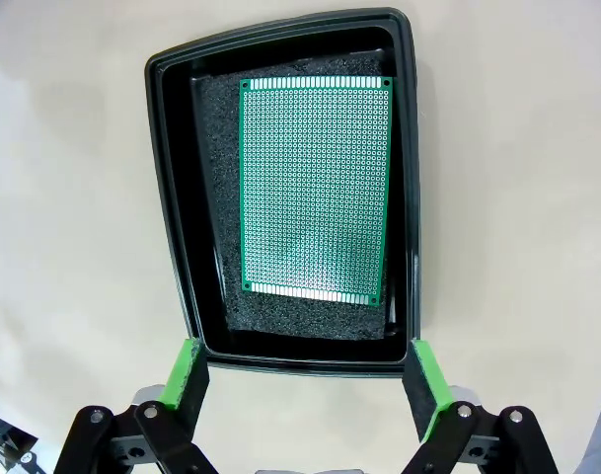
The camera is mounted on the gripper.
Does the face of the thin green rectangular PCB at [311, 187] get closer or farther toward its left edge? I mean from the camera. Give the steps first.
Normal (right, down, forward): x=-0.23, y=0.25, z=-0.94
Result: farther

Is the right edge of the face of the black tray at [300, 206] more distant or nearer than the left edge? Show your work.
Normal (right, down, forward): x=-0.24, y=0.25, z=-0.94
Result: nearer

